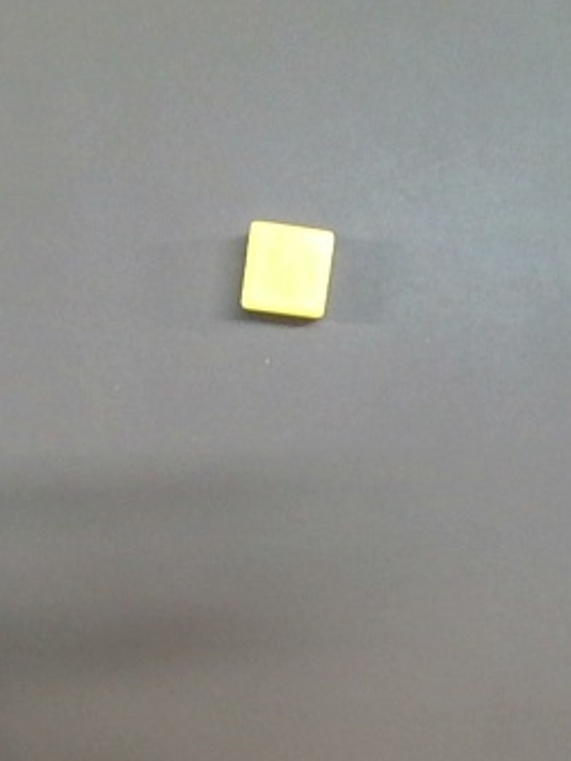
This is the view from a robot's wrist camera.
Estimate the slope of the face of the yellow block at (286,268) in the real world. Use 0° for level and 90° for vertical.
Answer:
1 degree
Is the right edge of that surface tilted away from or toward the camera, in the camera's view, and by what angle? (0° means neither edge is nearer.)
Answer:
0 degrees
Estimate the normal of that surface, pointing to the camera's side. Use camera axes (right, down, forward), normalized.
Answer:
x=0.00, y=0.03, z=-1.00
